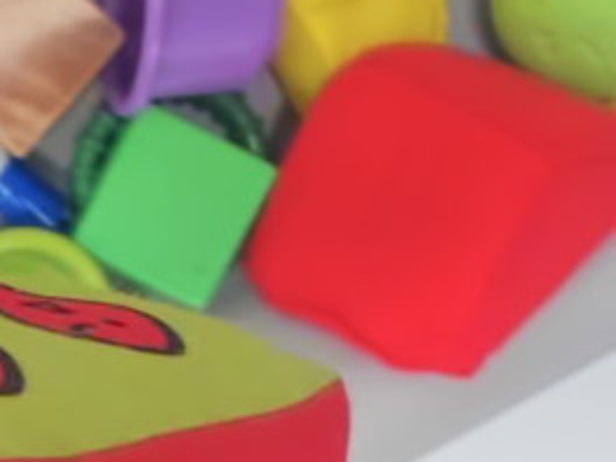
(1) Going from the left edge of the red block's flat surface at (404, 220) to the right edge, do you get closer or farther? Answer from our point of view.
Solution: Closer
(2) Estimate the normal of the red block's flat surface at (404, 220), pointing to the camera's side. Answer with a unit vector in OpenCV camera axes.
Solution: (-0.53, -0.02, -0.85)
